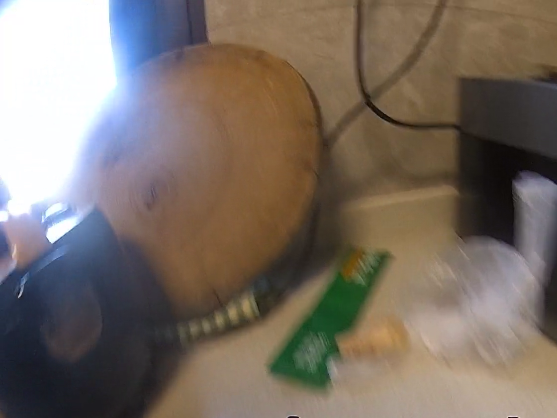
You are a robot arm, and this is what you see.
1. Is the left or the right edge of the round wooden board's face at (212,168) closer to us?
right
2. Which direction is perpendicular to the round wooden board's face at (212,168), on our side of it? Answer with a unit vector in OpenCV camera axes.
x=-0.24, y=-0.03, z=-0.97
